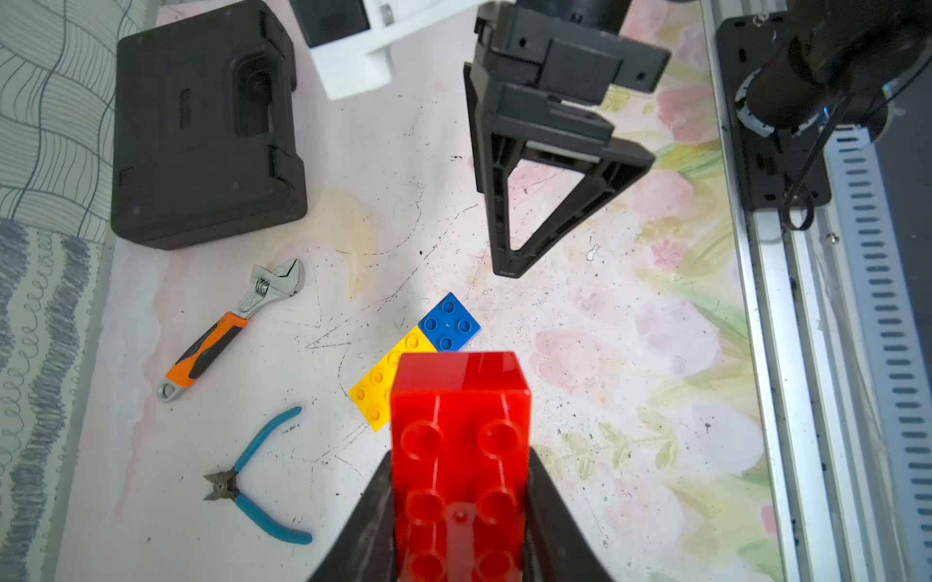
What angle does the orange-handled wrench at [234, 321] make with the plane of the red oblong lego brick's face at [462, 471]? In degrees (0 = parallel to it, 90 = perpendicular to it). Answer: 11°.
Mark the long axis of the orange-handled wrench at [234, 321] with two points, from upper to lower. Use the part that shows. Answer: [296, 259] and [157, 399]
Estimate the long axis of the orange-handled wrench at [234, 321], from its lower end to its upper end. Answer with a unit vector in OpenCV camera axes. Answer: [0.71, -0.70, 0.06]
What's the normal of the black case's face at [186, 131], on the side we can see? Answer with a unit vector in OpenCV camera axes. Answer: [-0.09, -0.15, -0.98]
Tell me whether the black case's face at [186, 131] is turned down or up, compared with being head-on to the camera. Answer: Up.
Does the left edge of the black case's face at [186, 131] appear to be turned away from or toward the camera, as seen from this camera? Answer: Away.
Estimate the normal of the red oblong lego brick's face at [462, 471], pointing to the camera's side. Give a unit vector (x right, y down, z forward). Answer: [-0.03, 0.15, -0.99]
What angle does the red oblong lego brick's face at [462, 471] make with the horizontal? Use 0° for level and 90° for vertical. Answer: 18°.
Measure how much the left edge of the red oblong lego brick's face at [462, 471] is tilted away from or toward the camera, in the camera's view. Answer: 3° away.
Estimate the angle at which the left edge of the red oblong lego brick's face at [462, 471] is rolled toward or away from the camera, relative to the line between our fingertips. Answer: 3° away.
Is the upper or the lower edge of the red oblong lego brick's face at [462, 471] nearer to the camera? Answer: Upper.
